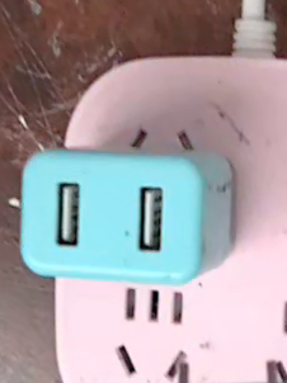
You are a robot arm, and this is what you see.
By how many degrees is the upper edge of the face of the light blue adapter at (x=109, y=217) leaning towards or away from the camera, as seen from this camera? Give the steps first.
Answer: Normal (right, down, forward): x=-0.25, y=0.04, z=-0.97
Result: 4 deg towards
